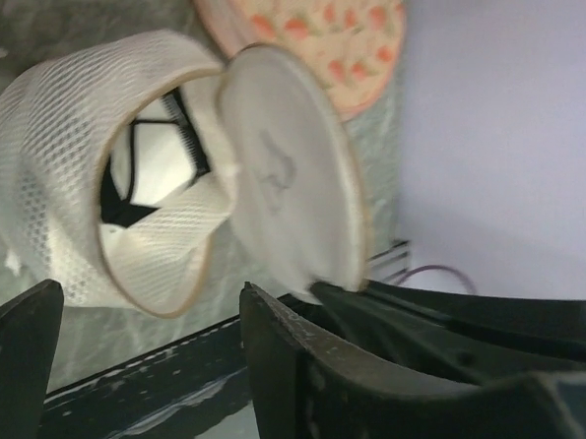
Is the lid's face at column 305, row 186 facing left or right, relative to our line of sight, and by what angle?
55° left

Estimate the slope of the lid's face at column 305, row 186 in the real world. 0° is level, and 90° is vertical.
71°

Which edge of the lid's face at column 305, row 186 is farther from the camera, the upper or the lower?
lower

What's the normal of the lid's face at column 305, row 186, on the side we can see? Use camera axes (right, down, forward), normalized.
x=-0.80, y=0.34, z=-0.50

